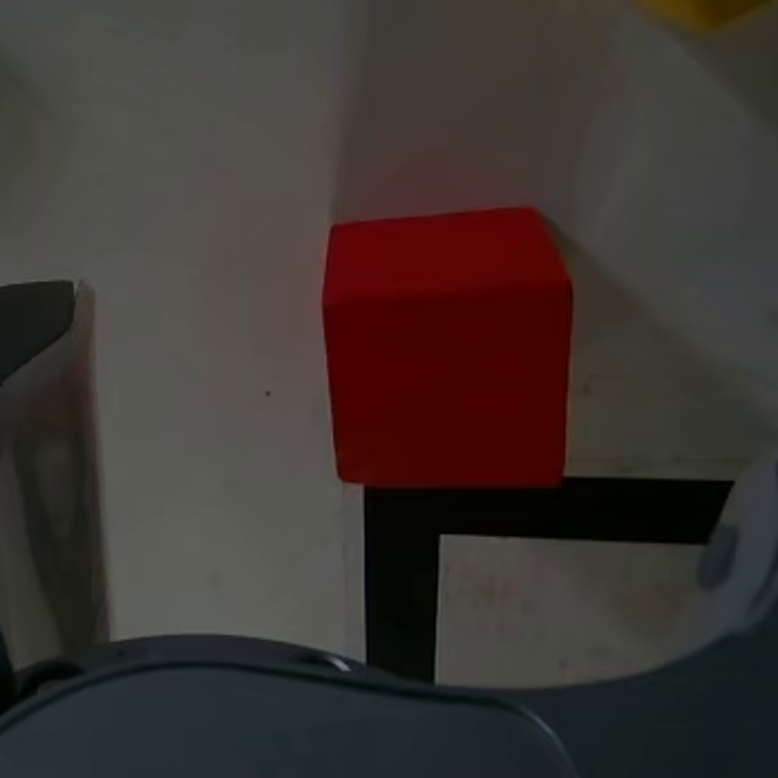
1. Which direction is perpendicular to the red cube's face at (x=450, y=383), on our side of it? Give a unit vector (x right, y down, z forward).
[0.01, 0.45, -0.89]
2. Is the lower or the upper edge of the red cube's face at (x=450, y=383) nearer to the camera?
the upper edge
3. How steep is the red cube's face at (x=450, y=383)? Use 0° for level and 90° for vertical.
3 deg
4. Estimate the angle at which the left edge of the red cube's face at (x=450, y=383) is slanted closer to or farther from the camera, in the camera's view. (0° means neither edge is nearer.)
closer to the camera by 4 deg
